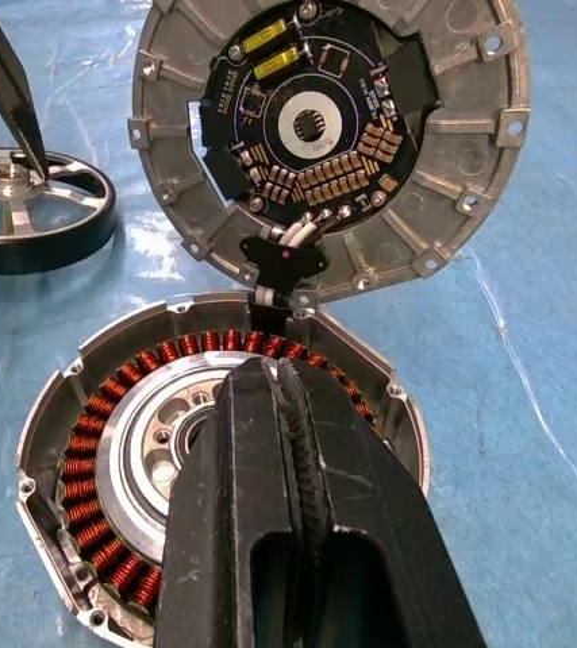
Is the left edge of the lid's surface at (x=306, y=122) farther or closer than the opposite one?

Farther.

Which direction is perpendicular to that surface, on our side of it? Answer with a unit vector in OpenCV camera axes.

(-0.32, 0.45, -0.84)

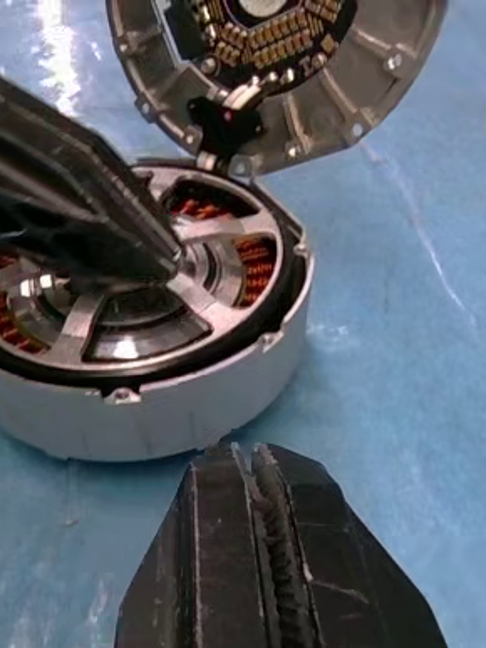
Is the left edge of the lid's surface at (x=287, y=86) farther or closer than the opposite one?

Farther.

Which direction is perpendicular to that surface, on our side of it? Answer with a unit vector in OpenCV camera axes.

(-0.24, 0.44, -0.86)

